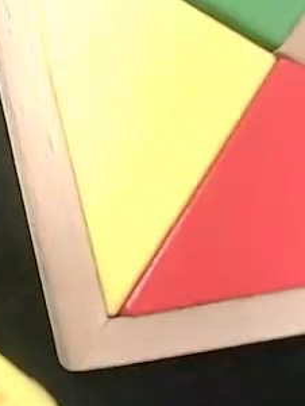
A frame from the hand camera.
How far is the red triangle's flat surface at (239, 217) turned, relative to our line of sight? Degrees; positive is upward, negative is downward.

3

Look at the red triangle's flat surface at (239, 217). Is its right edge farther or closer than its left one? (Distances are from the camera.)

Farther.

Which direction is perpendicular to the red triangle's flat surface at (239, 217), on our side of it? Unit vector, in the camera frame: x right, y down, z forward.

(0.37, -0.06, -0.93)

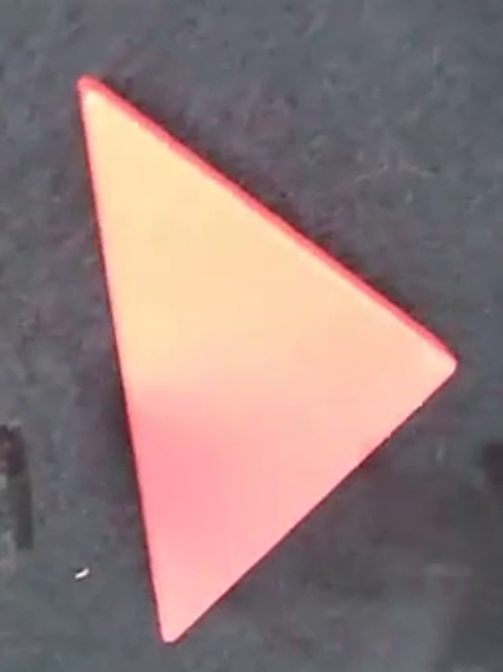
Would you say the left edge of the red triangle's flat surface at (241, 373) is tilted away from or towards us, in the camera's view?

Towards.

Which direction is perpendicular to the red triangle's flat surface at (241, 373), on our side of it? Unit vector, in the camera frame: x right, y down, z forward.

(0.18, 0.43, -0.89)

